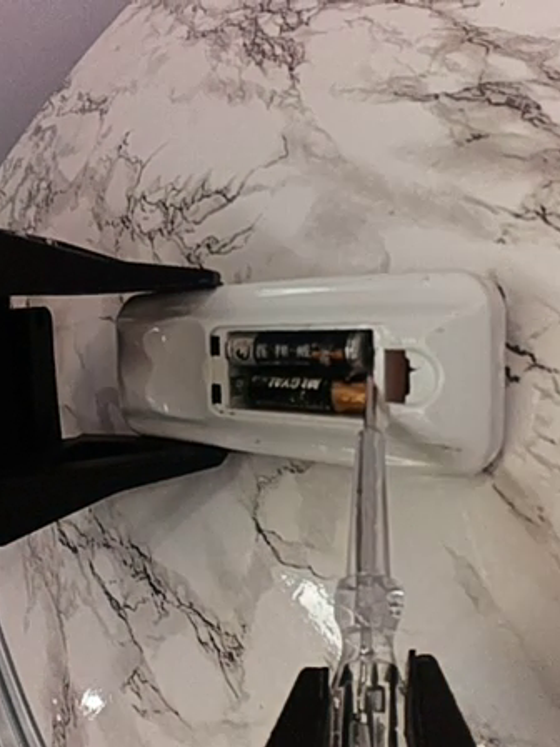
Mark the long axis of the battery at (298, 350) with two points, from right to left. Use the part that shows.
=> (371, 352) and (225, 348)
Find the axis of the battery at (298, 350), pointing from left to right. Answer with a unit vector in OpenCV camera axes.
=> [0.80, 0.04, -0.59]
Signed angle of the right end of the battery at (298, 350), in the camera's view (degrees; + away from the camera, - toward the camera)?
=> -35
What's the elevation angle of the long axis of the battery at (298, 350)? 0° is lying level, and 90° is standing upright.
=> 3 degrees.
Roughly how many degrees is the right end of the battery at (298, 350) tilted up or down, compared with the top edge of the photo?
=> 1 degree down.
